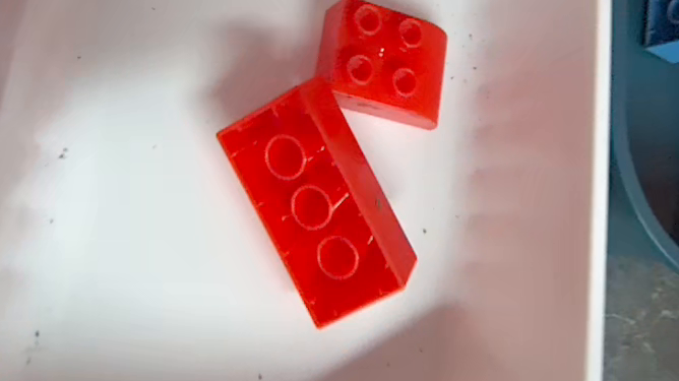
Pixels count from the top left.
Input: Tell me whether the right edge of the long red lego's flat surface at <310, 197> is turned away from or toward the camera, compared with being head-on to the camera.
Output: Toward
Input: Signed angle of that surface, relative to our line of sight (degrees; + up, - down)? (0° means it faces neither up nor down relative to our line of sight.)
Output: 2
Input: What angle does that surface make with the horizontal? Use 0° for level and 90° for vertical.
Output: 25°
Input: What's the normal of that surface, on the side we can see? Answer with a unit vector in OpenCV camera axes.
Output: [-0.11, -0.05, -0.99]
